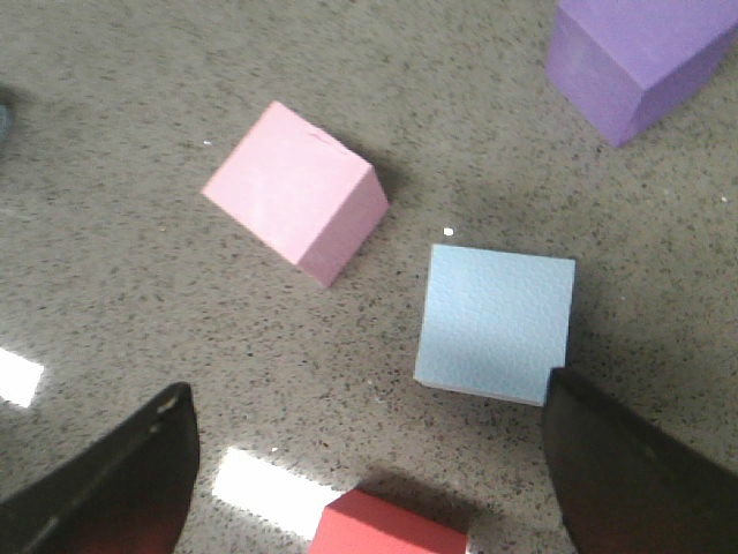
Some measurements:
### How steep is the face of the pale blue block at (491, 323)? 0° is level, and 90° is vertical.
0 degrees

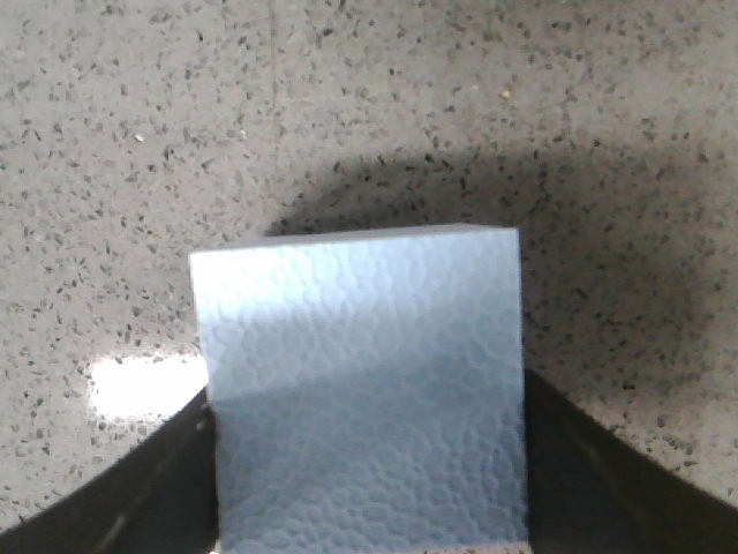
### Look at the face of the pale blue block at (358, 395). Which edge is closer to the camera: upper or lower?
upper

